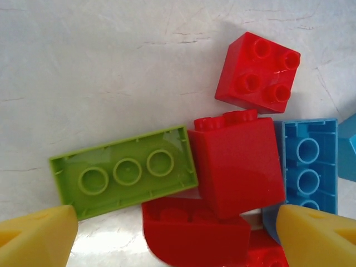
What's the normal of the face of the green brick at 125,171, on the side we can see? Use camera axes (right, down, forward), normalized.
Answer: [0.19, 0.06, -0.98]
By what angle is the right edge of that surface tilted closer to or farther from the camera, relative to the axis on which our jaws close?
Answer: 10 degrees farther
